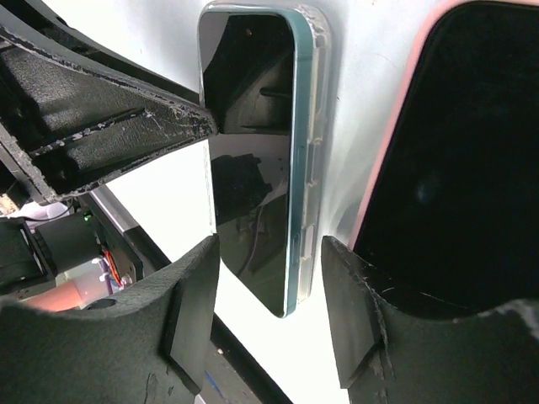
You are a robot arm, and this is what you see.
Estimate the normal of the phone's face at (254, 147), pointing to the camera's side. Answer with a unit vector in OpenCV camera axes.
(-0.73, 0.31, -0.60)
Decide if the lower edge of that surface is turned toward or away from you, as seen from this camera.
Away
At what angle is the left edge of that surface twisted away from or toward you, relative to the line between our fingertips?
Away by 46°
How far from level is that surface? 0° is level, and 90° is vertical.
1°
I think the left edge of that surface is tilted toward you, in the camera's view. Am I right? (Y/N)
N
